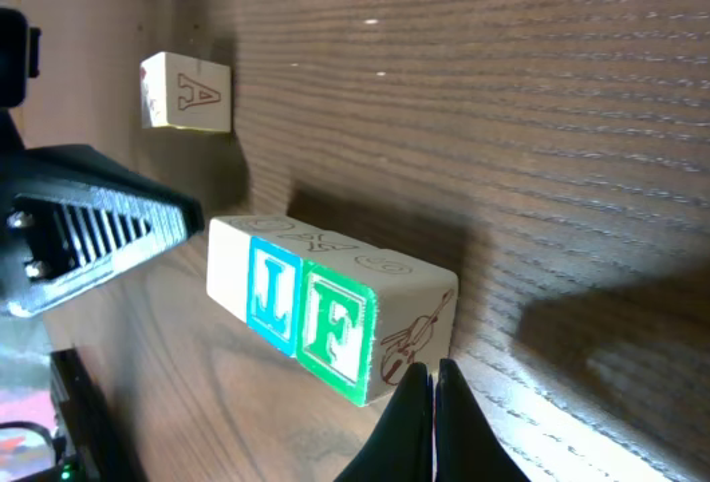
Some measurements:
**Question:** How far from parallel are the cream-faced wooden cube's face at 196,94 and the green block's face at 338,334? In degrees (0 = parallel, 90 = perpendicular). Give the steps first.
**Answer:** Normal (right, down, forward): (0.66, 0.10, -0.74)
Other normal: (-0.77, 0.05, -0.64)
Result: 88°

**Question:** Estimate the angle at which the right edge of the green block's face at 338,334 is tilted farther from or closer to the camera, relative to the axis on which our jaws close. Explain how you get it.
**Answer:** Normal (right, down, forward): (-0.77, 0.05, -0.64)
Line between the fingertips: (0.99, 0.01, -0.16)
Result: 41° closer

